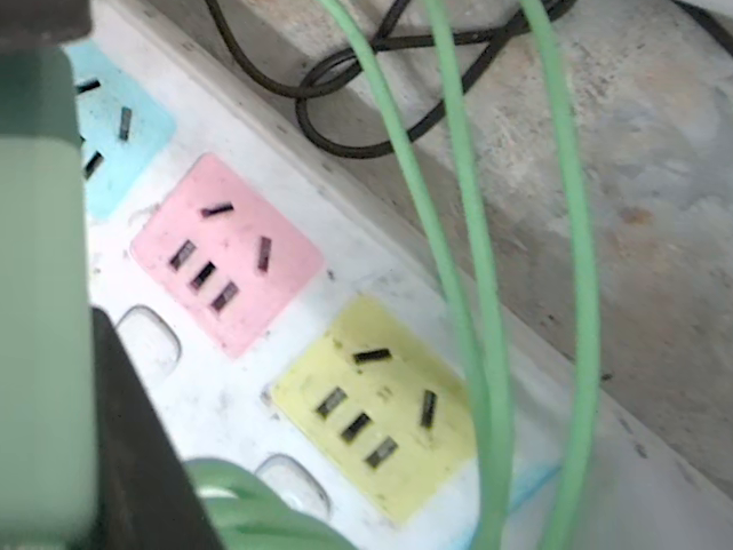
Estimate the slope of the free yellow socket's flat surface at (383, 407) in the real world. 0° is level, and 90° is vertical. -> 0 deg
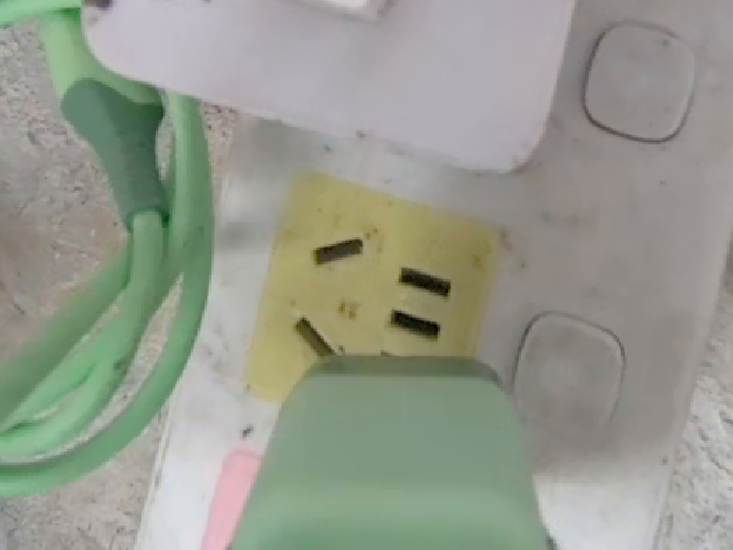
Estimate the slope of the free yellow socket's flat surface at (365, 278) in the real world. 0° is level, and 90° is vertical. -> 0 deg
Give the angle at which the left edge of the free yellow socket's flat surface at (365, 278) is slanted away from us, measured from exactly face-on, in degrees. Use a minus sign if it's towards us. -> 11
